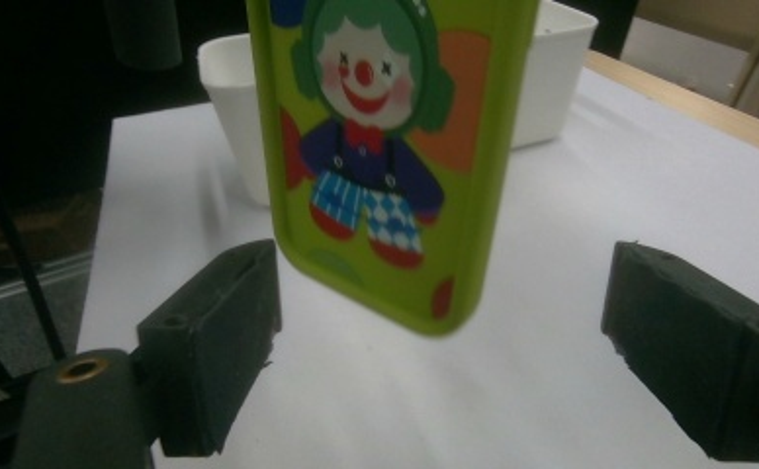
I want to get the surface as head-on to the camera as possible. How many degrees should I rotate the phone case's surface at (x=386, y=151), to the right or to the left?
Turn it to the right by 36 deg.
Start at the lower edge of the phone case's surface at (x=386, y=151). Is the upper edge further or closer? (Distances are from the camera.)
Closer.
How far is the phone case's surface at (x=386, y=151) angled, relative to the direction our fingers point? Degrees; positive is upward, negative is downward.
-11
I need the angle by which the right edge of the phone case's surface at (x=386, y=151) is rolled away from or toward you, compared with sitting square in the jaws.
Toward me by 33 deg.
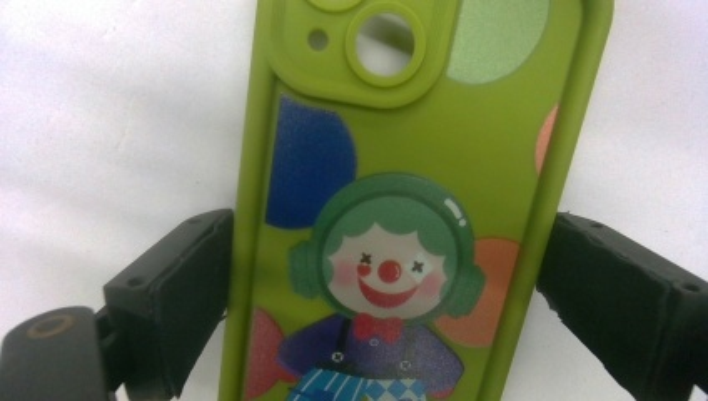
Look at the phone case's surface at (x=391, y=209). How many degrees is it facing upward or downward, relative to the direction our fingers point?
Upward by 5 deg.
